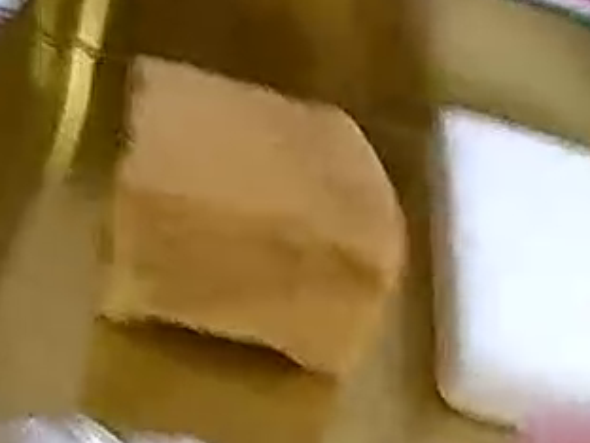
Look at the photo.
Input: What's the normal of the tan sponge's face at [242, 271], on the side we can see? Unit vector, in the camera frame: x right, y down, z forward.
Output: x=0.06, y=0.39, z=-0.92
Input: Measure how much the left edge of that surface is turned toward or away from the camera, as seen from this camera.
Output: Toward by 1 degree
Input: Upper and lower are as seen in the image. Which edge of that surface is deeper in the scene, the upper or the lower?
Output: Lower
